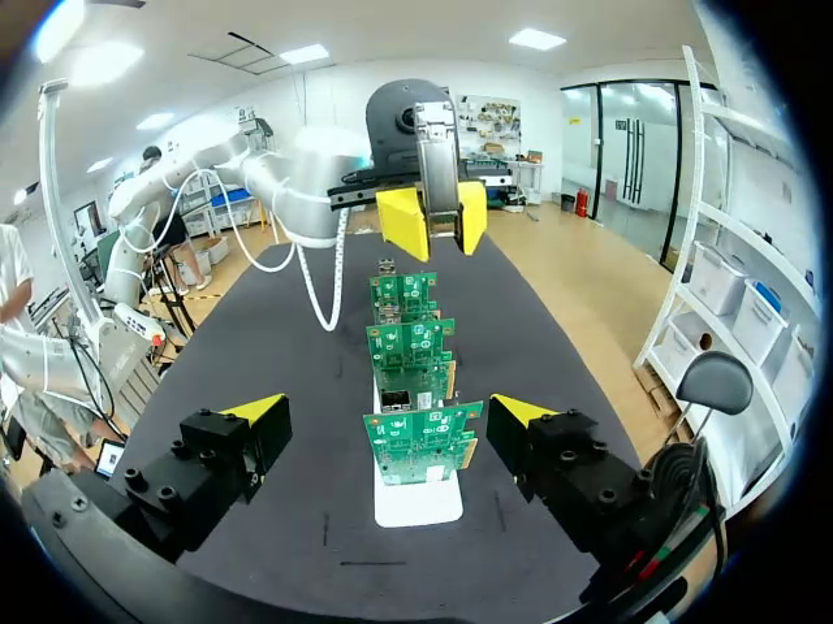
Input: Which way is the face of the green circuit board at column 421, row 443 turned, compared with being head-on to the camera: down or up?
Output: down
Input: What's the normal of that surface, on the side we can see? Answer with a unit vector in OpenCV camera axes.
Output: [0.11, 0.56, -0.82]
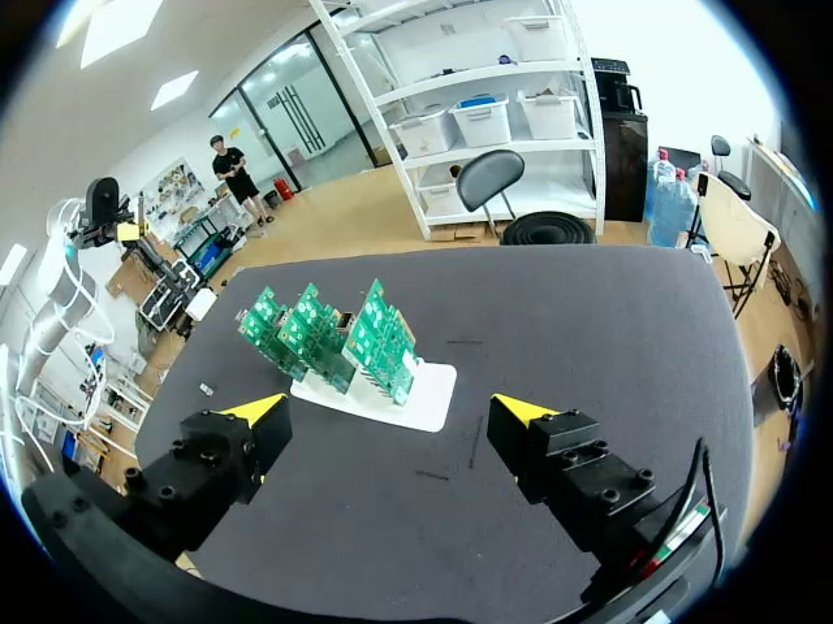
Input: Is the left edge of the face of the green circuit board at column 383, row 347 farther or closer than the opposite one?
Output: closer
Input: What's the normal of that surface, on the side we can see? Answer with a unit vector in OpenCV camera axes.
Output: [0.91, -0.02, -0.42]
